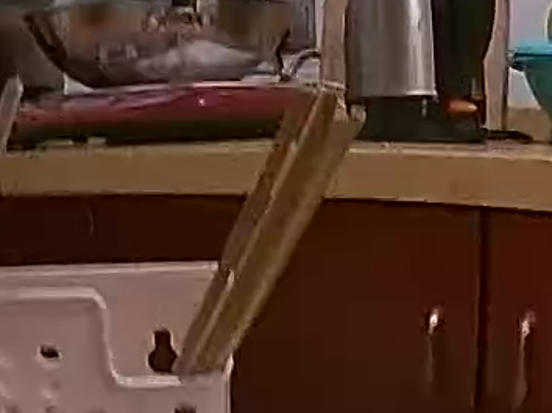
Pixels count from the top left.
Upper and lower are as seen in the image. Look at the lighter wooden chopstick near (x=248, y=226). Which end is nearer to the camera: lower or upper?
the upper end

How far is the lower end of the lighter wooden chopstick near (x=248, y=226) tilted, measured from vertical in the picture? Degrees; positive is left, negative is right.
26

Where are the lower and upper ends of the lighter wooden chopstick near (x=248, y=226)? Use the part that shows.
(x=177, y=374) and (x=318, y=79)

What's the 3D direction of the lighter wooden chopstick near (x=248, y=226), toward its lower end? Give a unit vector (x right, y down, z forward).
[-0.40, 0.82, 0.40]

